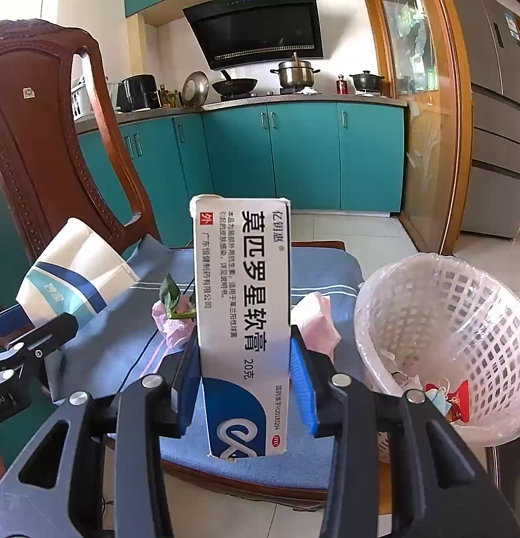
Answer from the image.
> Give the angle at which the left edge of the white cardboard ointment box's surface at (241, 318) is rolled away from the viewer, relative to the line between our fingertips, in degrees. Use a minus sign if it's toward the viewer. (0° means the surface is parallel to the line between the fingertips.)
-6
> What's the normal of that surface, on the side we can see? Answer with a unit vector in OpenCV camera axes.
[0.16, 0.06, -0.99]
